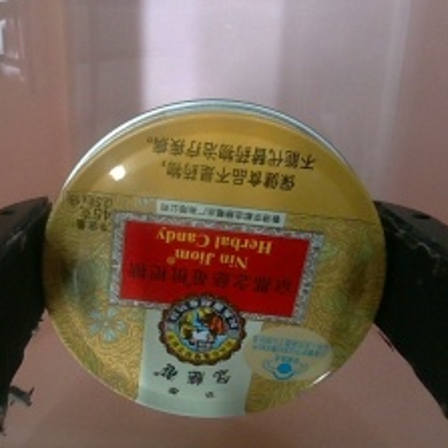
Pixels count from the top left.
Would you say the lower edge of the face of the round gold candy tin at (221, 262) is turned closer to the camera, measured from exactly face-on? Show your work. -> Normal (right, down, forward): [0.09, 0.31, -0.95]
Result: no
